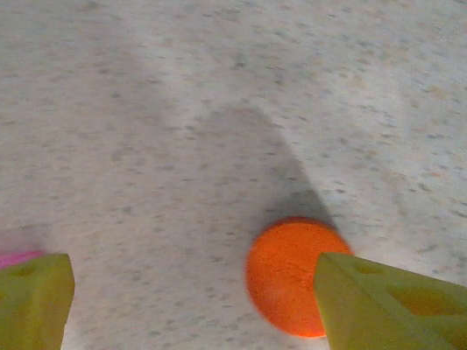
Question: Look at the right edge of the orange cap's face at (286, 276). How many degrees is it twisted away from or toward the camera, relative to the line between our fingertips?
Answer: 17 deg toward.

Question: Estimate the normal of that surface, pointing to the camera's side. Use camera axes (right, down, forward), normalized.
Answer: x=-0.17, y=-0.03, z=-0.98

